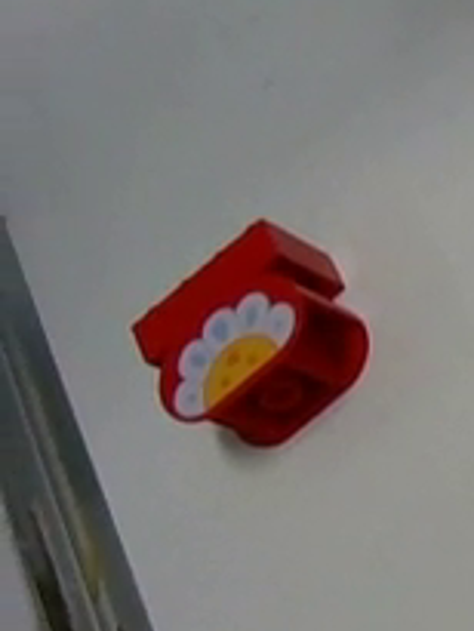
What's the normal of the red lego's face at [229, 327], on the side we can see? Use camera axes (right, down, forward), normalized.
x=-0.71, y=-0.35, z=-0.61
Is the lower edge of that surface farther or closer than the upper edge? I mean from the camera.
closer
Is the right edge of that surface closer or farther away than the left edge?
closer
